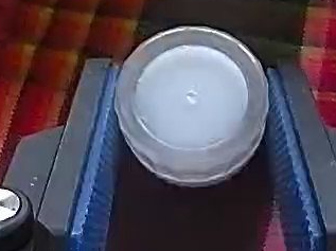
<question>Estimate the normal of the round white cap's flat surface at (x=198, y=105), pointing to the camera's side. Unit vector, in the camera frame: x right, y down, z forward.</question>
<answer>[-0.15, -0.26, -0.95]</answer>
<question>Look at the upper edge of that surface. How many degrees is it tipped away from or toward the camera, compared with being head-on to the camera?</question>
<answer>Away from the camera by 17 degrees.</answer>
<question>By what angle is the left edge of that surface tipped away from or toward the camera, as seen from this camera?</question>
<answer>Away from the camera by 6 degrees.</answer>
